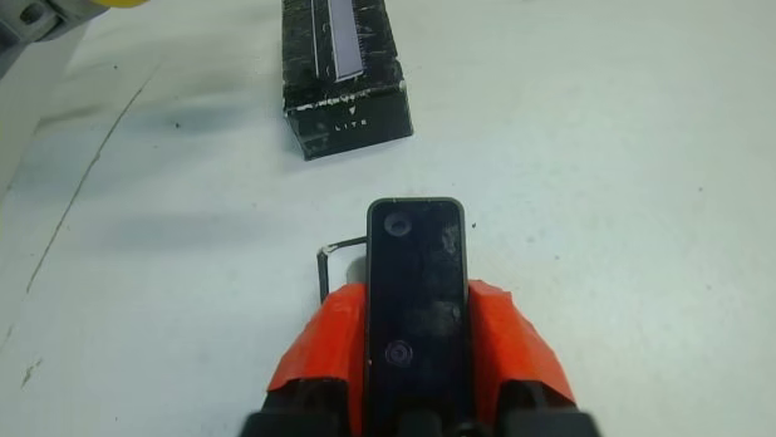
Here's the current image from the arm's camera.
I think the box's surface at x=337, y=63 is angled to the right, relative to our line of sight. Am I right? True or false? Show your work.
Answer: Normal (right, down, forward): (-0.20, -0.60, -0.77)
Result: False.
